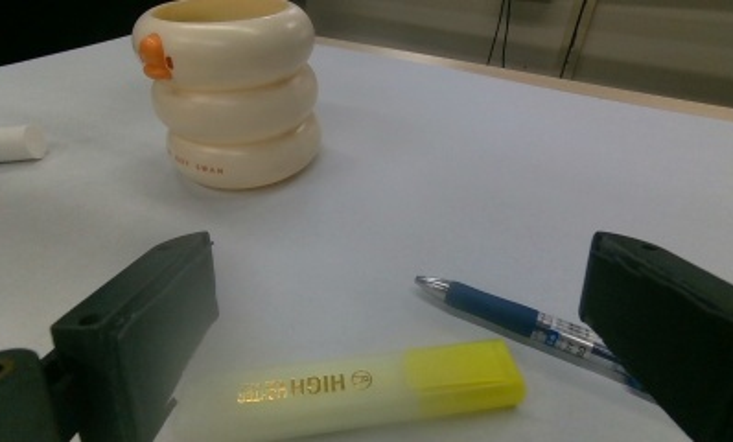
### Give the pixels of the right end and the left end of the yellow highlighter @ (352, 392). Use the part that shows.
(521, 372) and (175, 411)

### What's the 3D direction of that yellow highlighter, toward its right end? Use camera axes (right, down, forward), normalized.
x=0.99, y=-0.08, z=0.10

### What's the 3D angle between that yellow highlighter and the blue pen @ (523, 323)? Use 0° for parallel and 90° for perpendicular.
37°.

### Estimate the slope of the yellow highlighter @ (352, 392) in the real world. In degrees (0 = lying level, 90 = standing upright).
0°.

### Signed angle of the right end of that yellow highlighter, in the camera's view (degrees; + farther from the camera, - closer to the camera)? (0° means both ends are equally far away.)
2

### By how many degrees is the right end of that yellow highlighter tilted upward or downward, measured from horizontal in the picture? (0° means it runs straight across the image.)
6° up.

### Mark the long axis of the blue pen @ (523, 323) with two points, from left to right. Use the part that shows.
(417, 277) and (659, 382)

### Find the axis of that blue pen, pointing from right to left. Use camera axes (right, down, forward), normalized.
x=-0.87, y=-0.35, z=0.36

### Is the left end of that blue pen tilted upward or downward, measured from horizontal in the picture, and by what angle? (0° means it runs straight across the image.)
23° up.

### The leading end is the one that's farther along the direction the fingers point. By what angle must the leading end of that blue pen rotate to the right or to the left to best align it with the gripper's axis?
Turn it 62° right.

